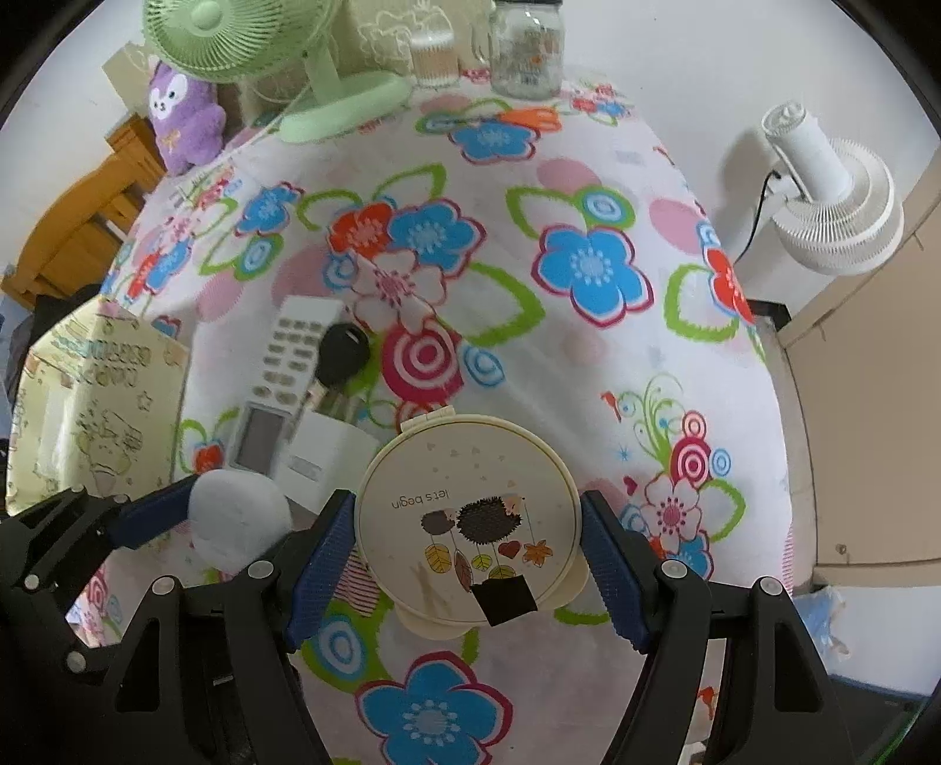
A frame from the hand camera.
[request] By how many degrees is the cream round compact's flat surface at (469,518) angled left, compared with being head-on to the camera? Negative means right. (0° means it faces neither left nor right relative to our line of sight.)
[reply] 2
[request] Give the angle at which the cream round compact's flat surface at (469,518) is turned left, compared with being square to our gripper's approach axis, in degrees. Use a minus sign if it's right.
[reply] 2
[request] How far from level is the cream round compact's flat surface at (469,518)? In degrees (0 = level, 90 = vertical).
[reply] 16 degrees.
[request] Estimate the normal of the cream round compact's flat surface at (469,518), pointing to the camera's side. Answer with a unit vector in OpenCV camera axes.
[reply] (-0.03, -0.08, -1.00)
